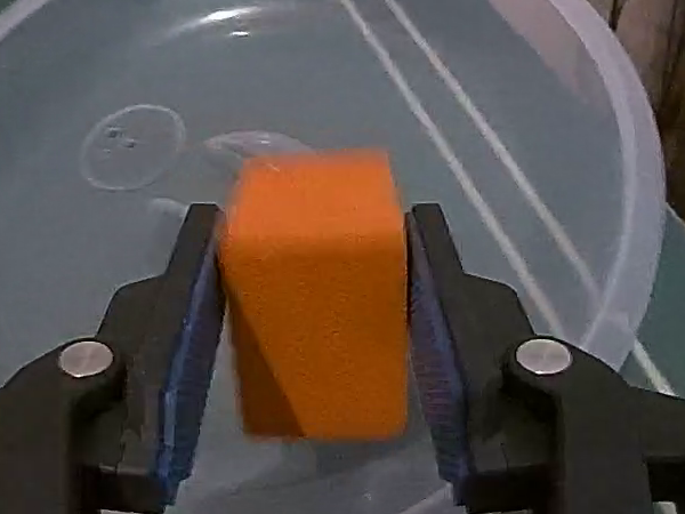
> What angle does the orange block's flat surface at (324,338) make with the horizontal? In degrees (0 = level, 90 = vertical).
61 degrees
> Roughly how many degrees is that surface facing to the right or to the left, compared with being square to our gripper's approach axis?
0 degrees
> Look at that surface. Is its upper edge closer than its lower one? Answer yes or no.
yes
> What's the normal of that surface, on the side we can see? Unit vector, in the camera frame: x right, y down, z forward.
x=0.02, y=0.52, z=-0.85
